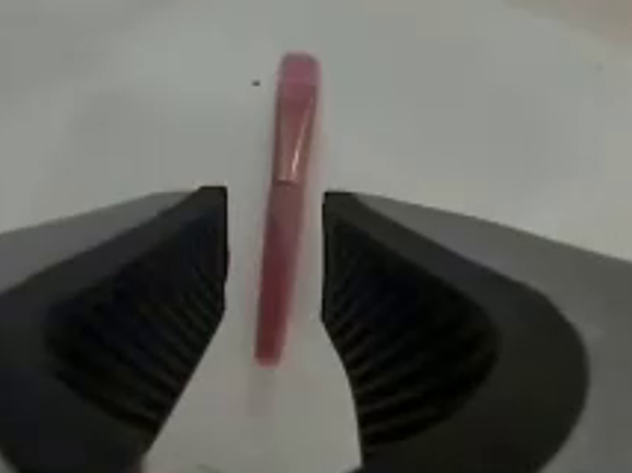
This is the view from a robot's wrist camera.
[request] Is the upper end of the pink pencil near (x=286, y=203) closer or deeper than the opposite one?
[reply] deeper
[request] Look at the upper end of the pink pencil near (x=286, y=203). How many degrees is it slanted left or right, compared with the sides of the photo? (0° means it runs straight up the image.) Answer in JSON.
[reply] {"direction": "right", "degrees": 6}
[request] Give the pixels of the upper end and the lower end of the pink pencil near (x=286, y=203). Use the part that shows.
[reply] (x=302, y=54) and (x=267, y=364)
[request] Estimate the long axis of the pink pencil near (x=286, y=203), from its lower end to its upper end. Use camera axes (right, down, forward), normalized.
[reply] [0.07, -0.96, 0.27]
